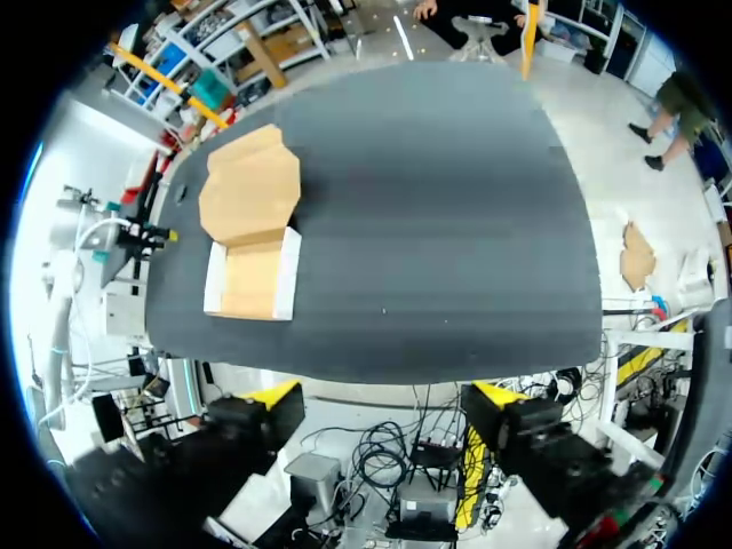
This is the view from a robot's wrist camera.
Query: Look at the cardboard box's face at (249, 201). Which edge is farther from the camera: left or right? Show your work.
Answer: Normal (right, down, forward): (-0.27, 0.26, -0.93)
Result: The left edge.
